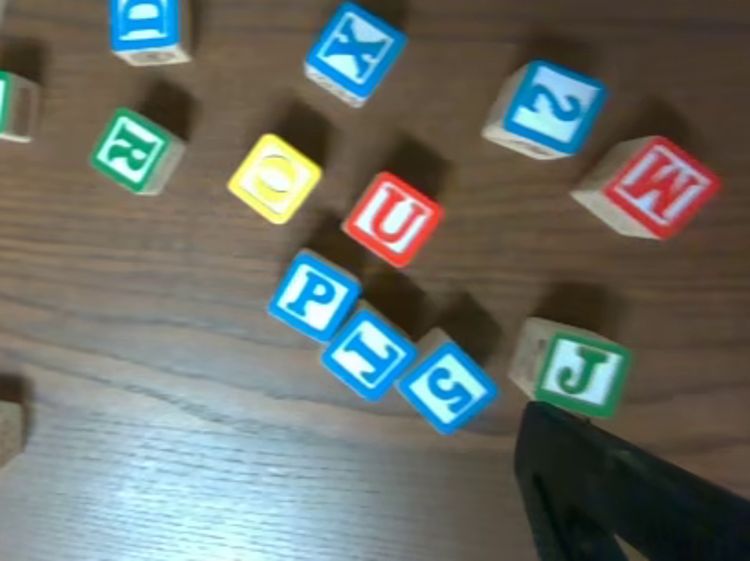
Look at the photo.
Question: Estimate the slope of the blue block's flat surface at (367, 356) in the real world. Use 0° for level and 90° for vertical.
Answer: 1°.

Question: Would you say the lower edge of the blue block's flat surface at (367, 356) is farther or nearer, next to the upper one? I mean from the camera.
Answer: Farther.

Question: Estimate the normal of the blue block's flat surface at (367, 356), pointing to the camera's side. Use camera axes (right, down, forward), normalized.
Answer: [0.09, 0.14, -0.99]

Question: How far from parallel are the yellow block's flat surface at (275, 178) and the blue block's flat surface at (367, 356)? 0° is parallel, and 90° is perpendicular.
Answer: 1°.

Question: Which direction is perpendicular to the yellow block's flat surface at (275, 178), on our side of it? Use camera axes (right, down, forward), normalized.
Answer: [0.07, 0.15, -0.99]

